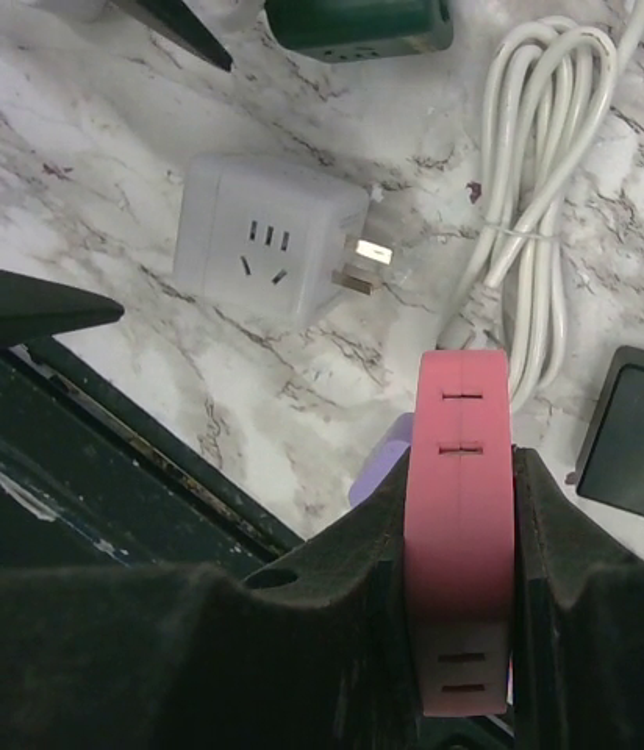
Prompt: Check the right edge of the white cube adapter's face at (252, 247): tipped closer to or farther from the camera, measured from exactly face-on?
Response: Closer.

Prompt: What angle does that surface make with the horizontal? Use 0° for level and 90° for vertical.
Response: 1°.

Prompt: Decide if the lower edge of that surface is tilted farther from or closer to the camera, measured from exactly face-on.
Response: Farther.

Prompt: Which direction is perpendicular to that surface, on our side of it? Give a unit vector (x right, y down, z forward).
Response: (-0.32, 0.34, -0.88)

